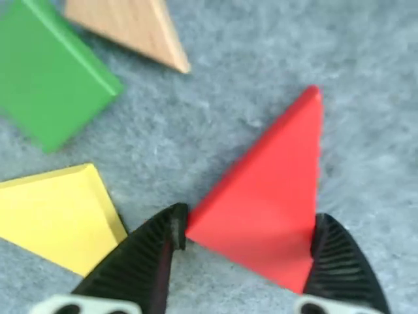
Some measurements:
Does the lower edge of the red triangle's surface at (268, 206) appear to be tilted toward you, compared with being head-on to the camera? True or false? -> False.
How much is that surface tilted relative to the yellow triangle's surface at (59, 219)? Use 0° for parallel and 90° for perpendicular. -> 6°.
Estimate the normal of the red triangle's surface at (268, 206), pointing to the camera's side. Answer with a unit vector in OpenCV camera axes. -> [-0.06, 0.47, -0.88]
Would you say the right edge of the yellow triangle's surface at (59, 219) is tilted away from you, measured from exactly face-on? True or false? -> False.
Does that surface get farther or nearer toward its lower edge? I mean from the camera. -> Farther.
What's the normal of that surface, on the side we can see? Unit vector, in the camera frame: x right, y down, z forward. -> [-0.15, 0.51, -0.85]
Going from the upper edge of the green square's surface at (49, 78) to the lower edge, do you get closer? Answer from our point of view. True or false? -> False.
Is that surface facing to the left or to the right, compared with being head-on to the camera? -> To the left.
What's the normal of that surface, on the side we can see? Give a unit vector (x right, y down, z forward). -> [-0.15, 0.50, -0.85]
